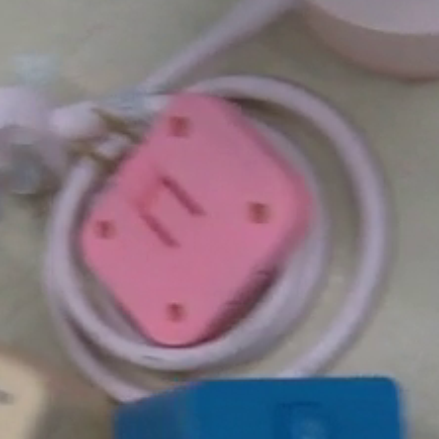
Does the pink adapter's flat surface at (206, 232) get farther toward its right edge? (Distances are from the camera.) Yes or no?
no
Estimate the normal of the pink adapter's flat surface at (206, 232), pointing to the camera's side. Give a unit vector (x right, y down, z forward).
(-0.49, -0.07, -0.87)
